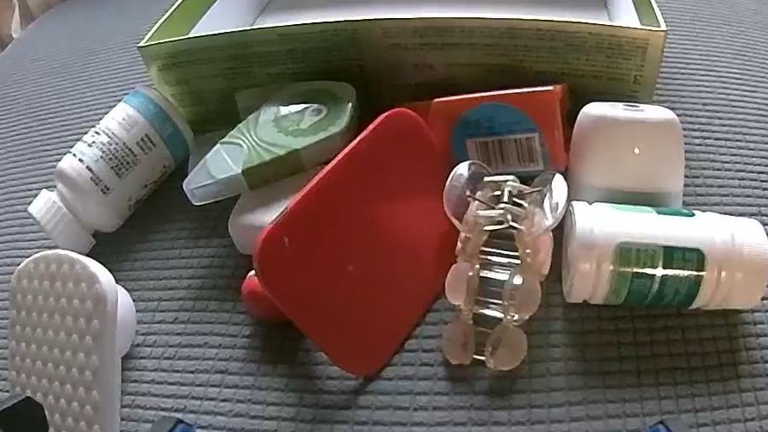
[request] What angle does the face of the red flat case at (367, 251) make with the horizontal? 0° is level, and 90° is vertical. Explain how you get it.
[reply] Normal (right, down, forward): x=0.59, y=-0.06, z=-0.80
Up: x=-0.13, y=-0.65, z=-0.75
Result: 56°
